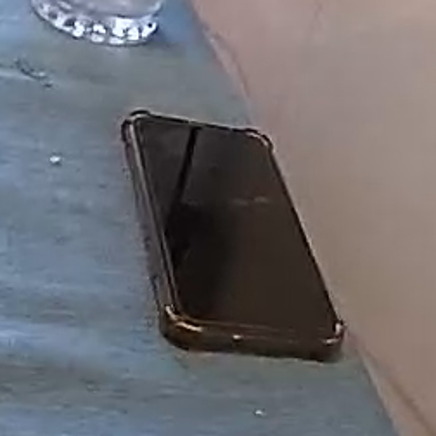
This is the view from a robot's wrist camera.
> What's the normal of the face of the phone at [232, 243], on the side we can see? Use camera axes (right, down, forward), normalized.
x=0.29, y=-0.78, z=-0.55
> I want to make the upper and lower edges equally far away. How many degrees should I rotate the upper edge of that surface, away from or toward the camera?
turn it toward the camera by 54°
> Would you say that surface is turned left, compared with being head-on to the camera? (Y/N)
N
